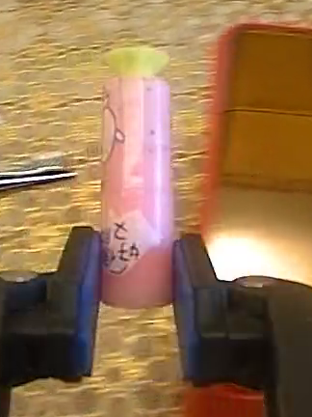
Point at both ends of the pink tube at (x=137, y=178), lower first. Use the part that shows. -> (x=136, y=308) and (x=138, y=48)
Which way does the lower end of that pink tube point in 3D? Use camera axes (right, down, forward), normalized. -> x=0.00, y=0.98, z=-0.20
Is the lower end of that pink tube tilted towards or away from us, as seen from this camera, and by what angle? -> 15° towards us.
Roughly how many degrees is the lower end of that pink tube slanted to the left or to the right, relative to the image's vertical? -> 1° to the left.
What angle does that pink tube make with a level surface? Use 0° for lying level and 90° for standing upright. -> 29°.
